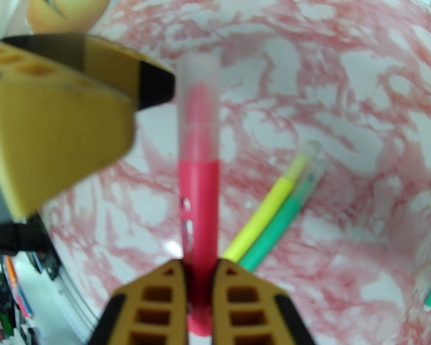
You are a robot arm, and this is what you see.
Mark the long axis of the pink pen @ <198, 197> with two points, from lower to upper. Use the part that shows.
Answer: <200, 336> and <197, 54>
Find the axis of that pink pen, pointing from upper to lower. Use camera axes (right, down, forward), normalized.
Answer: [0.00, 0.98, 0.18]
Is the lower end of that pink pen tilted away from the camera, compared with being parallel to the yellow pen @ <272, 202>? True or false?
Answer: True
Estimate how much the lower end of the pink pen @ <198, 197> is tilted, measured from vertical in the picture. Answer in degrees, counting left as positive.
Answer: -1
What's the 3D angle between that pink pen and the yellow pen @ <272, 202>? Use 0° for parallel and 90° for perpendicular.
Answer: 36°
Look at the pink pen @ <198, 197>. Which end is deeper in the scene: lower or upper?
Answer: The lower end
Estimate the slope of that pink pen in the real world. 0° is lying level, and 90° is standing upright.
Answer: 19°
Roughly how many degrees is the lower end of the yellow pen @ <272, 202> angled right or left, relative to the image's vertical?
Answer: Left by 36°
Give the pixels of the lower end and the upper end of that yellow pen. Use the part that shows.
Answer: <226, 261> and <313, 140>
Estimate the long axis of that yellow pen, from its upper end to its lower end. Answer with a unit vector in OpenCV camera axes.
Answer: [-0.58, 0.81, 0.03]
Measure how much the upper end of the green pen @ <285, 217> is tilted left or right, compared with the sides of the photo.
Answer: Right by 35°
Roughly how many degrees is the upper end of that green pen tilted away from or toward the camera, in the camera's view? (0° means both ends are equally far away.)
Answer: Toward the camera by 1°
